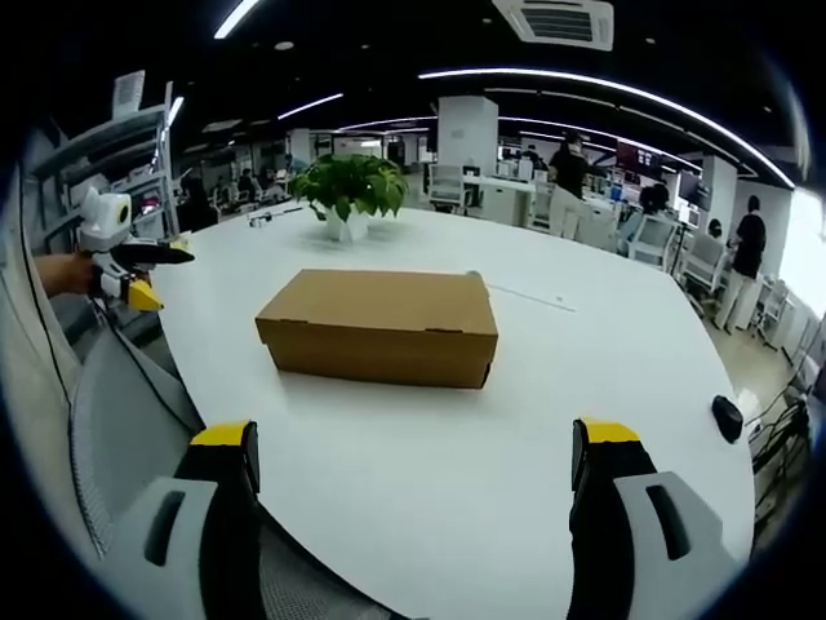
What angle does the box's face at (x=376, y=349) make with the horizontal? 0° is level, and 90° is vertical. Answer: 88 deg
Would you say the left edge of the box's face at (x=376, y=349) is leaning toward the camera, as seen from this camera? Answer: No
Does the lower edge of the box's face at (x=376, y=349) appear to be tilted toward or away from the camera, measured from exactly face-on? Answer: Away
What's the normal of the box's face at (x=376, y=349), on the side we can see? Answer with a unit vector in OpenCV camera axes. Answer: x=-0.09, y=0.56, z=-0.82
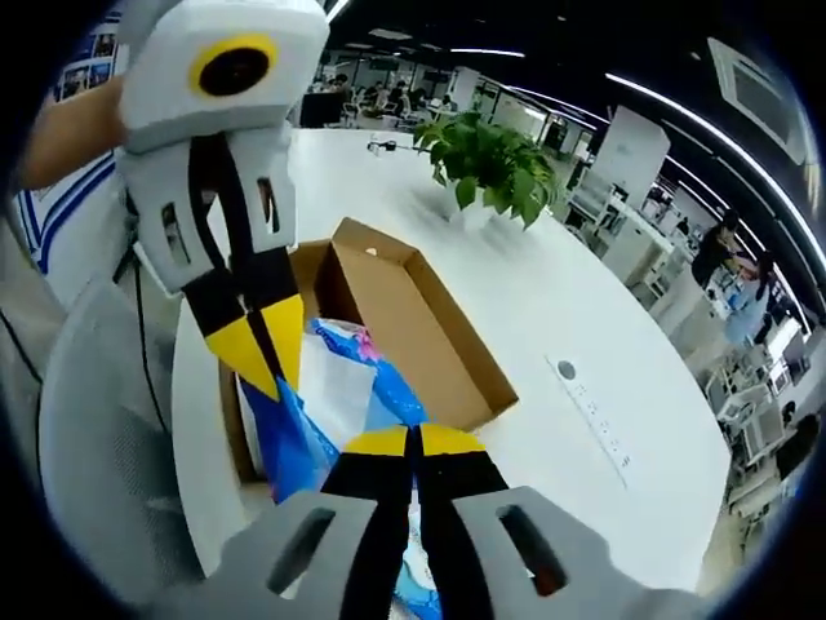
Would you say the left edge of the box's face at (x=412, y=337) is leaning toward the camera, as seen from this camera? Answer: Yes
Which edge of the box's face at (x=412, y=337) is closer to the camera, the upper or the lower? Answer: Lower
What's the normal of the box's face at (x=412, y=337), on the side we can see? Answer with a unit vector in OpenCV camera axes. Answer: x=0.62, y=-0.66, z=-0.41
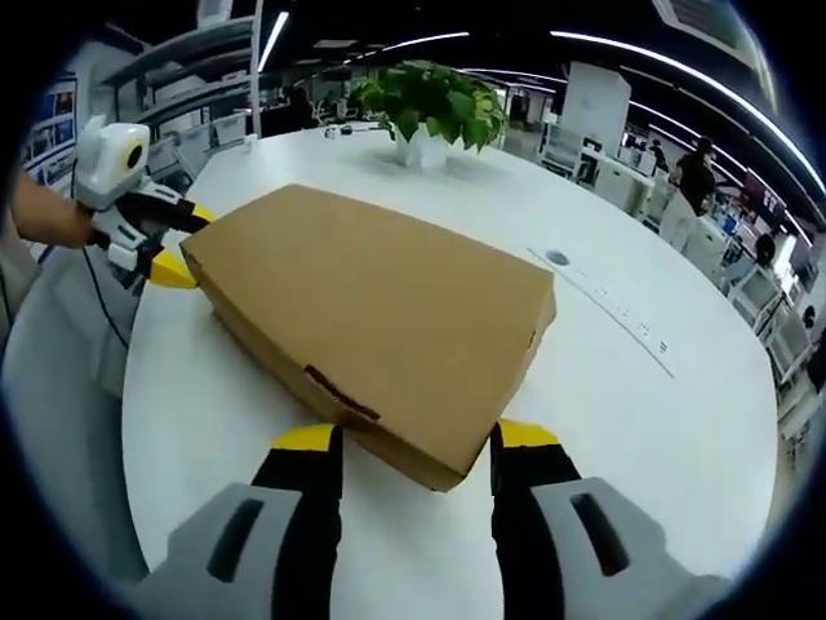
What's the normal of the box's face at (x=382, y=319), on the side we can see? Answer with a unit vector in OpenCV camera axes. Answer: x=0.05, y=-0.70, z=-0.71
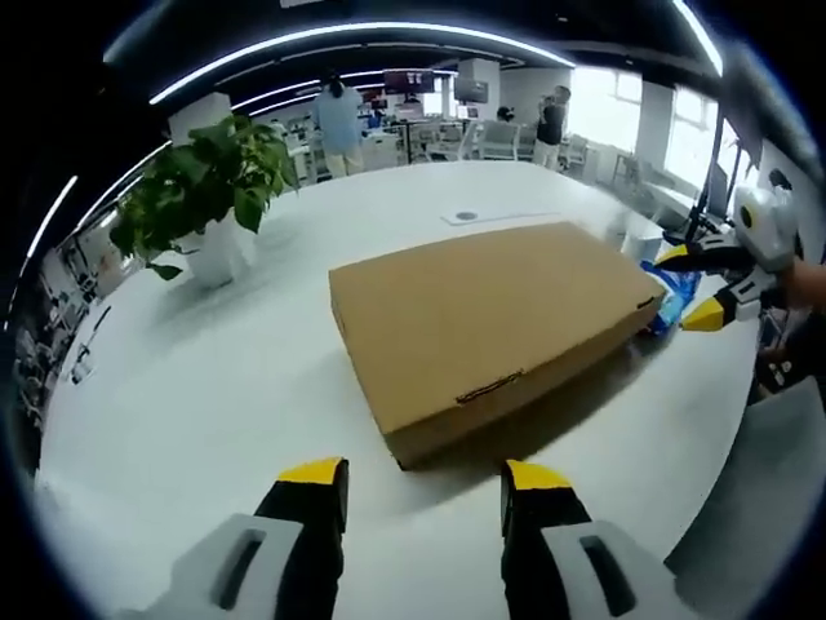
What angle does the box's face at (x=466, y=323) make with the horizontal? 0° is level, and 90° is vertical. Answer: 0 deg
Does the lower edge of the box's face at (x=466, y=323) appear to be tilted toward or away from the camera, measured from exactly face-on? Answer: Toward
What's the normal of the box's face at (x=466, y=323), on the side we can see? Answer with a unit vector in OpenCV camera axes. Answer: x=-0.07, y=-0.74, z=-0.67
